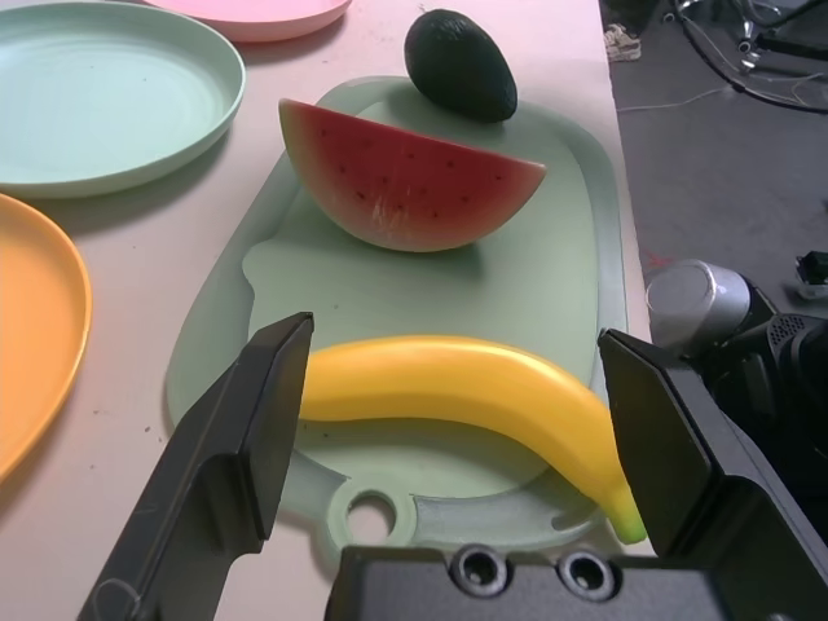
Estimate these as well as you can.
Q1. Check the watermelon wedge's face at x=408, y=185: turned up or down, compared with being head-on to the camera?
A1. Down.

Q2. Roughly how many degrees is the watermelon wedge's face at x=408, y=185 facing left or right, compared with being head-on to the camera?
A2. 6° left.

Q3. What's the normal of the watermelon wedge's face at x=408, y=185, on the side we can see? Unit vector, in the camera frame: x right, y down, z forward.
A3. (-0.10, 0.55, -0.83)

